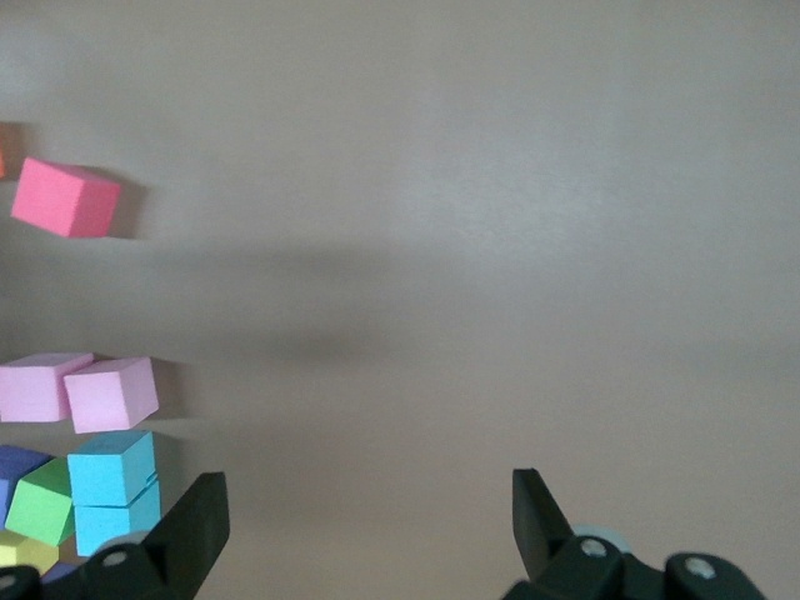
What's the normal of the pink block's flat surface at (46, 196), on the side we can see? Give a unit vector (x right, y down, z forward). (-0.03, 0.14, -0.99)
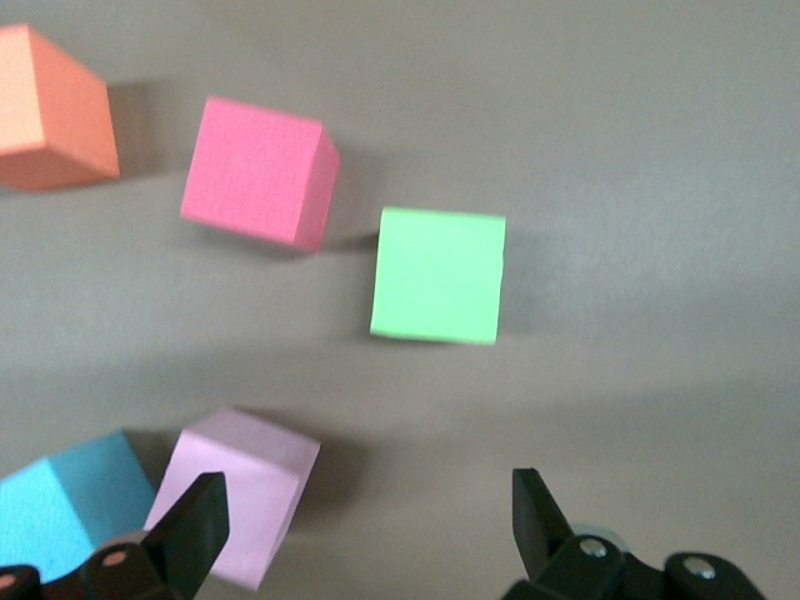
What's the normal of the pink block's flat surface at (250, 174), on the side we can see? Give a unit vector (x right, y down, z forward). (-0.01, -0.01, -1.00)
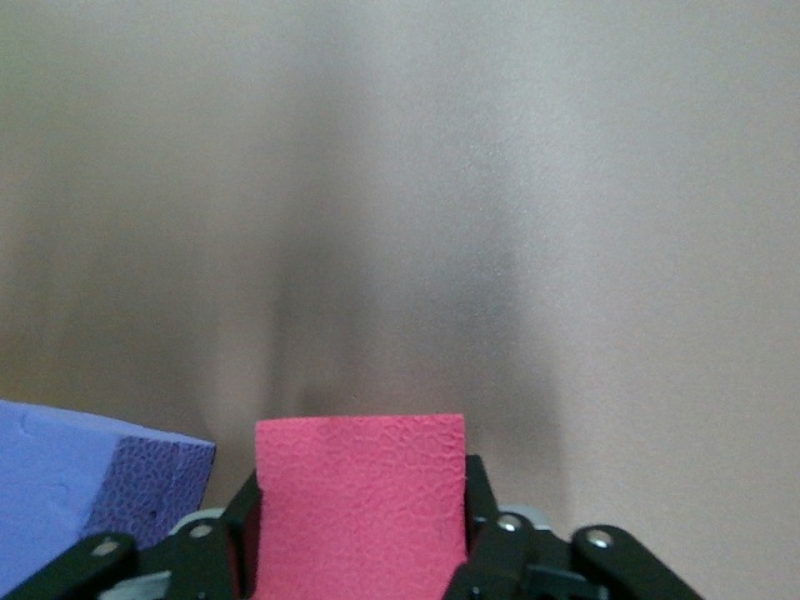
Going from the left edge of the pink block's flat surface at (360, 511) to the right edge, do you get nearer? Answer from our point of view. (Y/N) Y
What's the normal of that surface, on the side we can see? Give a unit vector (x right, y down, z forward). (-0.07, -0.25, -0.97)
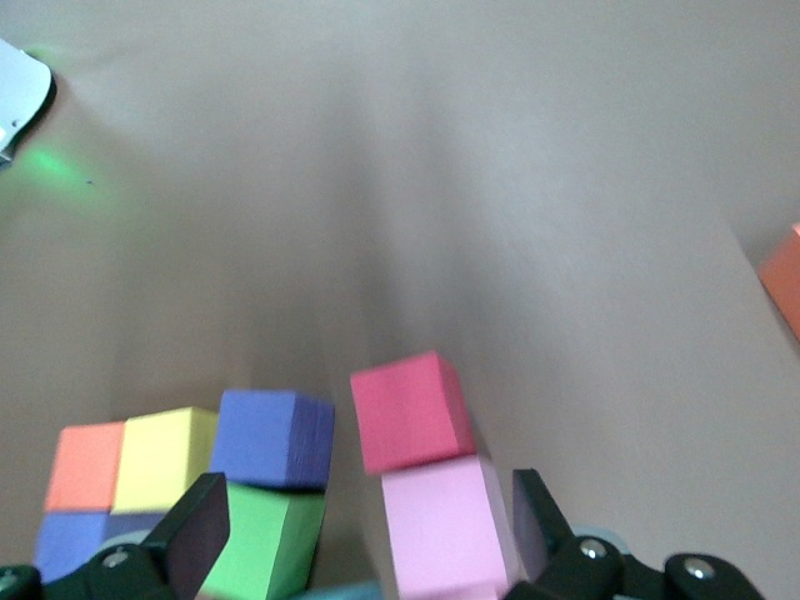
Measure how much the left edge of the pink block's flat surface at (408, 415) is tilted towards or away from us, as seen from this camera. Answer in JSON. {"direction": "away", "degrees": 20}
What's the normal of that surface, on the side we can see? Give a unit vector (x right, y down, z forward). (-0.35, -0.38, -0.86)
